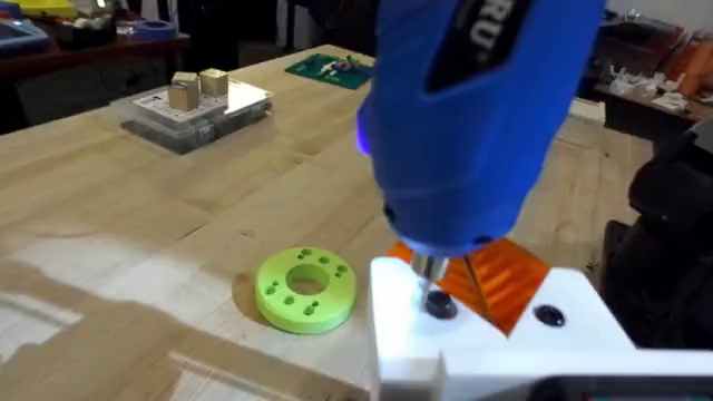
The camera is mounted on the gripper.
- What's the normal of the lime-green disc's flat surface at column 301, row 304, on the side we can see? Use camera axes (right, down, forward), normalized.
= x=0.15, y=-0.77, z=-0.62
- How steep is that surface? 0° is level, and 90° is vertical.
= 4 degrees
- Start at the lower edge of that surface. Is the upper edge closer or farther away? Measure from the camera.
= farther away
